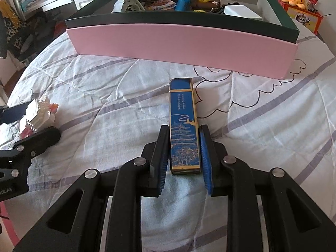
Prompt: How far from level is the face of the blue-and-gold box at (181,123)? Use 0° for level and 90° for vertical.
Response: 2 degrees.

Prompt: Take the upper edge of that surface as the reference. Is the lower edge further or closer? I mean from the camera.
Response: Closer.

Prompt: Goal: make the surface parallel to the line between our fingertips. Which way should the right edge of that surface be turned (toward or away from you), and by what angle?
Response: Turn it away from me by 3 degrees.

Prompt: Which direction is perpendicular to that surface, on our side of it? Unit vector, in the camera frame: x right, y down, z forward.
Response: (-0.12, -0.51, -0.85)

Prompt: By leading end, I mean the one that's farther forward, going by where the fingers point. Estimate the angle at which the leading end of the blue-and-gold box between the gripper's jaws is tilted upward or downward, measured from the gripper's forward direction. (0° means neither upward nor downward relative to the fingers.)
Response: Upward by 33 degrees.

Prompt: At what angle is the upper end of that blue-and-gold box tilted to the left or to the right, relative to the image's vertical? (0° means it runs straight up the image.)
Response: To the left by 3 degrees.

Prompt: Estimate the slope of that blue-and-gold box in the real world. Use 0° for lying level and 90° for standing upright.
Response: 2 degrees.

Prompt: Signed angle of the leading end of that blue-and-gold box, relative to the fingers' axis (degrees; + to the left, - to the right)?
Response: 3

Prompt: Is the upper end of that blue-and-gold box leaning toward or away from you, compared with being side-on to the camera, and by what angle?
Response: Away from me by 32 degrees.

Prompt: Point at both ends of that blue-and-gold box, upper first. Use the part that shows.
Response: (181,78) and (186,174)

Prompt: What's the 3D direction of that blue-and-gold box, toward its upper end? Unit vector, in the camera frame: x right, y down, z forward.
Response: (0.01, -0.87, 0.50)

